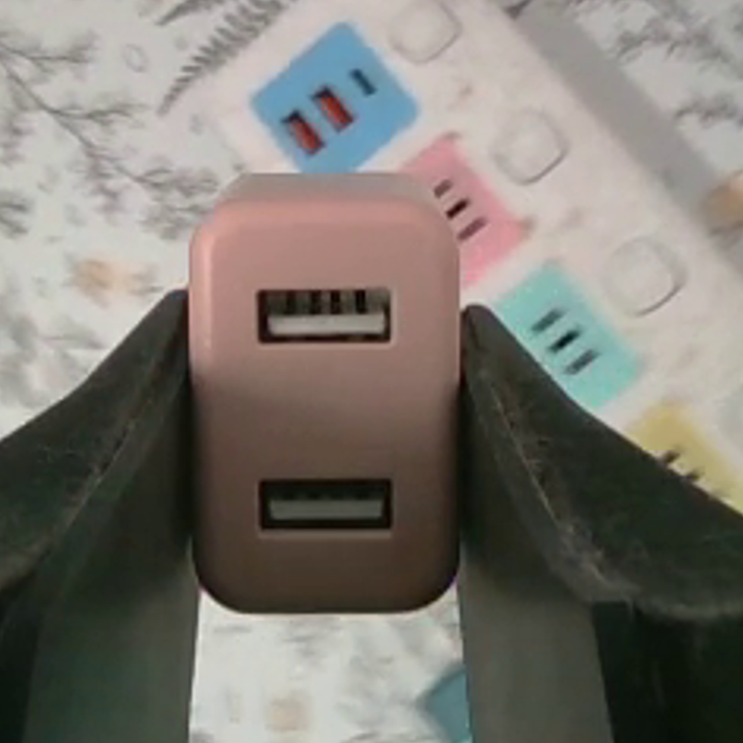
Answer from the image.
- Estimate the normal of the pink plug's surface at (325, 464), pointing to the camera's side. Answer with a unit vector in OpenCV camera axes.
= (0.02, 0.22, -0.97)
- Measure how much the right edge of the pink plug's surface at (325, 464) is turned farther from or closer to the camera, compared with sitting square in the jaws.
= 0 degrees.
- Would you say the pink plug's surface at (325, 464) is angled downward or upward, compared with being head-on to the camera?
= Downward.
